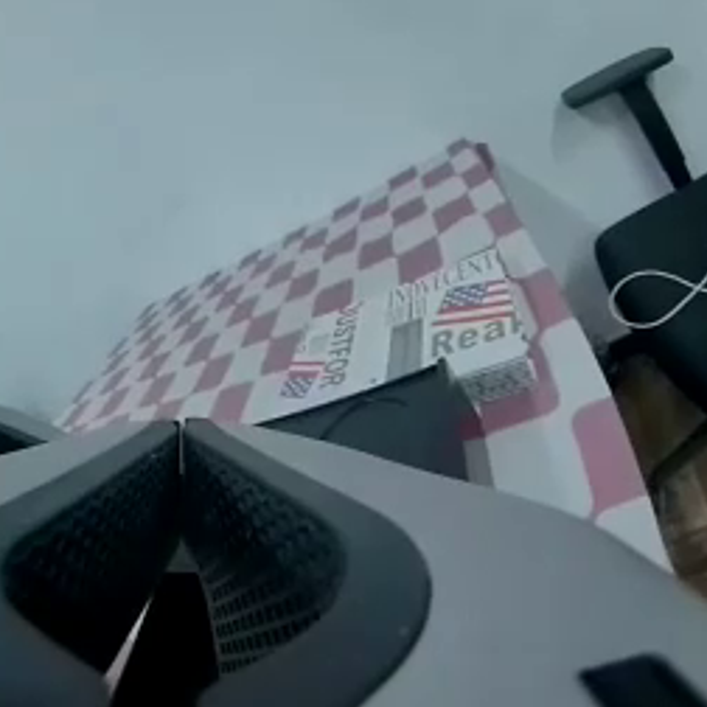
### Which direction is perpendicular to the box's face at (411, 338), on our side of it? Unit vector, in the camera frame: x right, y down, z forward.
x=-0.47, y=-0.67, z=-0.57

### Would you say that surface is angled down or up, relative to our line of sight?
Up.

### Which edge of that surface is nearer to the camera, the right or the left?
Right.

